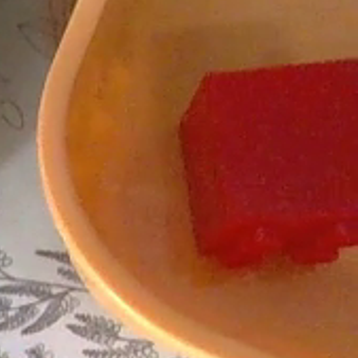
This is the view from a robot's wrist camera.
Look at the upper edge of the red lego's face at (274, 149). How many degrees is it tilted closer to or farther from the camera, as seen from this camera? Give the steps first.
Normal (right, down, forward): x=0.17, y=-0.30, z=-0.94
Result: 20° farther from the camera
